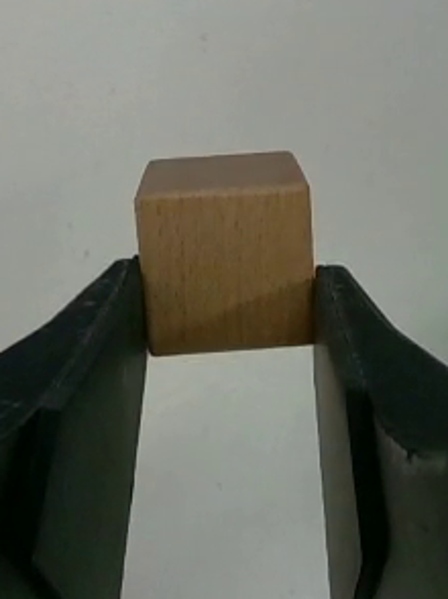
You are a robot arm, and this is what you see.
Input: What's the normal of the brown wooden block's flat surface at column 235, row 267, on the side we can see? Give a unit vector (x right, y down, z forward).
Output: [-0.01, 0.36, -0.93]
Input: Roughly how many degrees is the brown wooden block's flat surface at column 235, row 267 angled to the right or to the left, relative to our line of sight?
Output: 0 deg.
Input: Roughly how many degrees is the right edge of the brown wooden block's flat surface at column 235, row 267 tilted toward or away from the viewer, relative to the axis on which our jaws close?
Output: 1 deg away.
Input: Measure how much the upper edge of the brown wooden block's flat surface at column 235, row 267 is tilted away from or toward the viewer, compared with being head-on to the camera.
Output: 19 deg toward.
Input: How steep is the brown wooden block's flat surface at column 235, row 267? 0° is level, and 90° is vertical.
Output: 36 deg.
